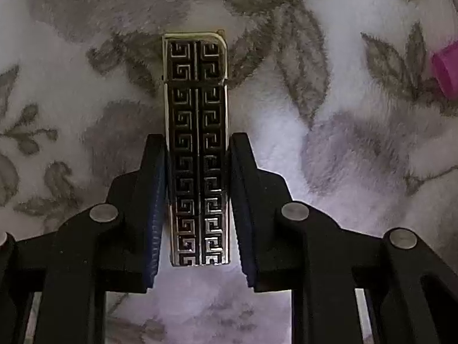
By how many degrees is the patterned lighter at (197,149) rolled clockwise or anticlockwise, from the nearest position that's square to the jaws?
Anticlockwise by 2 degrees.
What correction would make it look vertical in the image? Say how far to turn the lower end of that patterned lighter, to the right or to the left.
Turn it left by 2 degrees.
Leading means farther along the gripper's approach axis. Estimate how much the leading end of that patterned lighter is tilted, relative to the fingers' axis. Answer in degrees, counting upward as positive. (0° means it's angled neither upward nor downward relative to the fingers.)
72
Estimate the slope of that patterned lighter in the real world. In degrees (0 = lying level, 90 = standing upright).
2 degrees.
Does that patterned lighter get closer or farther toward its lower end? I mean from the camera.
Farther.
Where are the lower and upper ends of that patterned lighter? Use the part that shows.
(201,266) and (194,32)
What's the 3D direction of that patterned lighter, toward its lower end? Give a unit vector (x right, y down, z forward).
[0.02, 0.96, 0.29]
